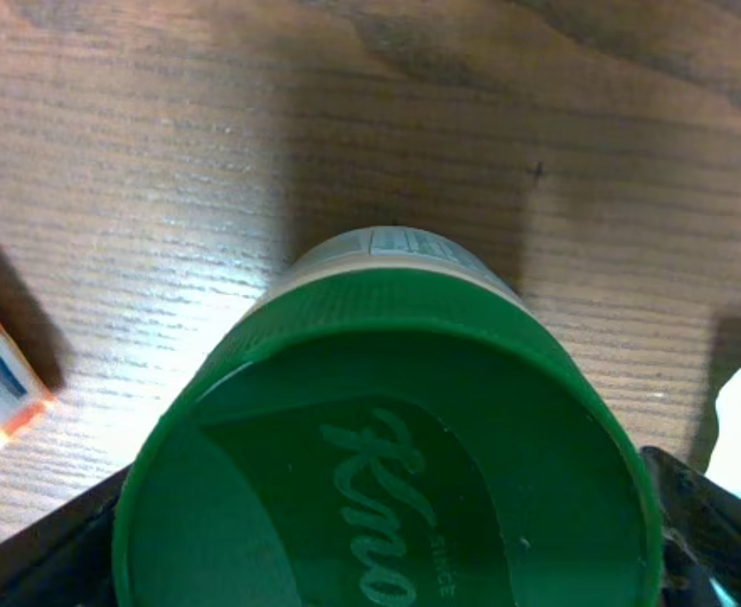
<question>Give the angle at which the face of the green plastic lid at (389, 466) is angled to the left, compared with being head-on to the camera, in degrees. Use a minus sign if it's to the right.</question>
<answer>1</answer>
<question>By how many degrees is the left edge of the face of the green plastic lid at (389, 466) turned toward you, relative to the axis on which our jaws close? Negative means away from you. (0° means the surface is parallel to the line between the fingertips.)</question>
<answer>1</answer>
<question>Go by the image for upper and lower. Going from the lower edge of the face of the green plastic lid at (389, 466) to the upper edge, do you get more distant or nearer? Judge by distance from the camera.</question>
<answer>nearer</answer>
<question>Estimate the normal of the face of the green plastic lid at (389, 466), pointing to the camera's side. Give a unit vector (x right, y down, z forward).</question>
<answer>x=-0.04, y=0.25, z=-0.97</answer>
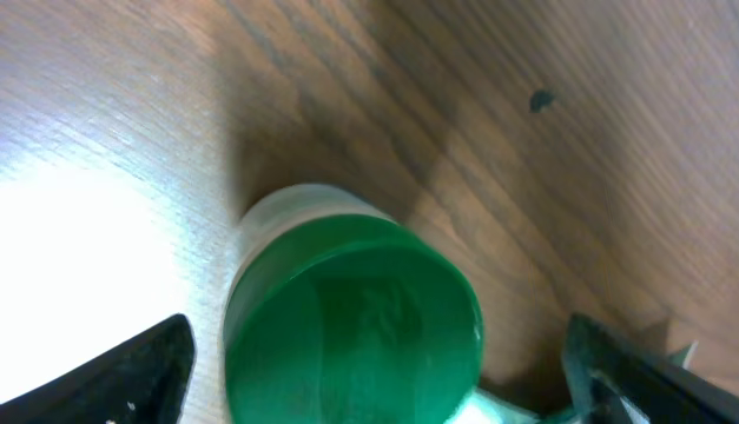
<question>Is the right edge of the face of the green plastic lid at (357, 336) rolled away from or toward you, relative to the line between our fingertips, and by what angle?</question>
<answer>20° away</answer>
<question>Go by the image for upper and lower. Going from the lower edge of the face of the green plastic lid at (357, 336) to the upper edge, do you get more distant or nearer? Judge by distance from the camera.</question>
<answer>nearer</answer>
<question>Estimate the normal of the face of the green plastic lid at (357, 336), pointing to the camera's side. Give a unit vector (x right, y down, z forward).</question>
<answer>x=0.32, y=0.18, z=-0.93</answer>
